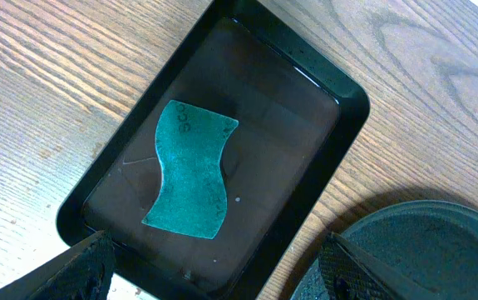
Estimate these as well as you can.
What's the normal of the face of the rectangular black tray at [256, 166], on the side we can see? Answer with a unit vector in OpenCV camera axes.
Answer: x=0.25, y=-0.02, z=-0.97
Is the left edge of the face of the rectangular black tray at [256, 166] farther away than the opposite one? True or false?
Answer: false
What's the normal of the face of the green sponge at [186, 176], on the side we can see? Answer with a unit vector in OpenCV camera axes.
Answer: x=0.24, y=0.01, z=-0.97
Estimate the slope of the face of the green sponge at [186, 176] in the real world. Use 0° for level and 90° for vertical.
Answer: 2°
